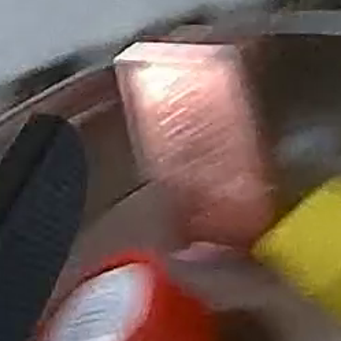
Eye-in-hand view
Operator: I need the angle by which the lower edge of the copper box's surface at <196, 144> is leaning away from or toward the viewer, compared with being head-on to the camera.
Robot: 26° away from the viewer
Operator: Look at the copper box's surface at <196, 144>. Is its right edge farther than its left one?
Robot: no
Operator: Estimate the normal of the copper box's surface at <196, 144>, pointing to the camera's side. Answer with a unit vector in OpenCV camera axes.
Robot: (-0.50, 0.41, -0.76)
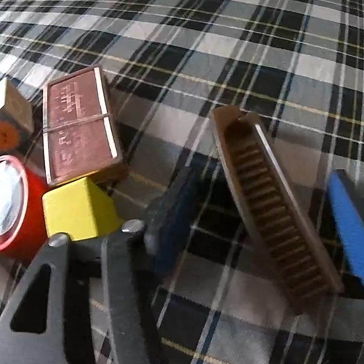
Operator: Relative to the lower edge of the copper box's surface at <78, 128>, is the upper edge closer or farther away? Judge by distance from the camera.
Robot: farther away
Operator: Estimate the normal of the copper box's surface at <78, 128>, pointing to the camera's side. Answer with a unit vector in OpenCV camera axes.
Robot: (-0.11, -0.37, -0.92)
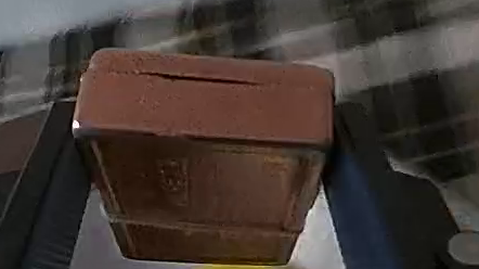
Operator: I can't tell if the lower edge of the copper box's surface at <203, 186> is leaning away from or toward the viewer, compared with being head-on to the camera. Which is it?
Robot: away from the viewer
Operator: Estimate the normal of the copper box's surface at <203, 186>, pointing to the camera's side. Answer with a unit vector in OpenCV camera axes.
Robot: (-0.03, 0.86, -0.52)
